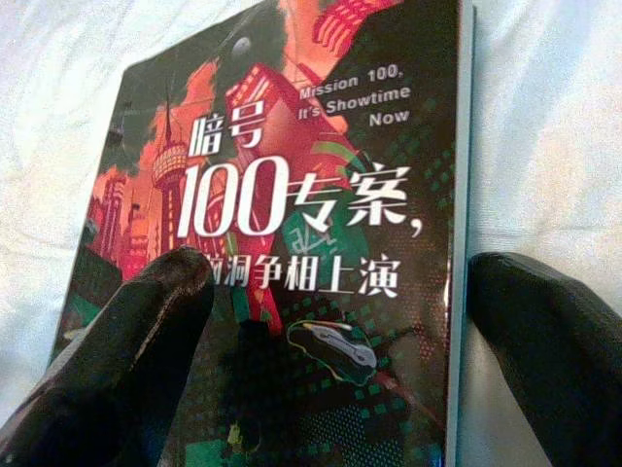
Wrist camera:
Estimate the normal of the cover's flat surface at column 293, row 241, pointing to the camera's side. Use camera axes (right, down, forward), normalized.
(-0.53, -0.23, -0.82)
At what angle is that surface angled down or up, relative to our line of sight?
15° up
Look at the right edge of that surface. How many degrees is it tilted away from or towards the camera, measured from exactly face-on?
35° towards
